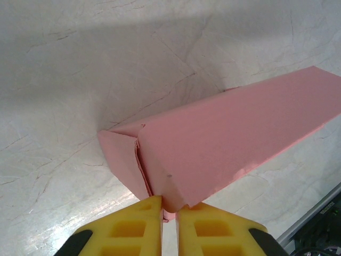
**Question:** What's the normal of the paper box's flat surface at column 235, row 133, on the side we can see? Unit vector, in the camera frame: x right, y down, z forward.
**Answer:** [0.11, -0.68, -0.73]

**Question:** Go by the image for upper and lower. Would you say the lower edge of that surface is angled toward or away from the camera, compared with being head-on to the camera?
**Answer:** Toward

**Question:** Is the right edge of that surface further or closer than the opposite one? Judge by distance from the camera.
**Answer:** Further

